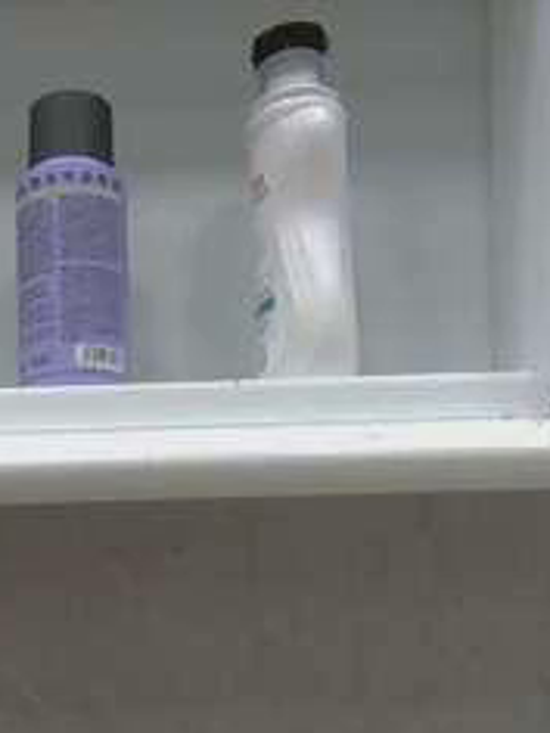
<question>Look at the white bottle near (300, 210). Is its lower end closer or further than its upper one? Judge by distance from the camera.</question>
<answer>Closer.</answer>
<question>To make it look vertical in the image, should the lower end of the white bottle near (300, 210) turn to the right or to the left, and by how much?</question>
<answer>Turn it 3° to the left.</answer>
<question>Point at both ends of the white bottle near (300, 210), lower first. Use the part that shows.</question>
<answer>(308, 379) and (290, 23)</answer>
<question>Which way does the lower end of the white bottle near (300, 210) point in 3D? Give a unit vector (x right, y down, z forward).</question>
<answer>x=0.07, y=0.95, z=-0.31</answer>
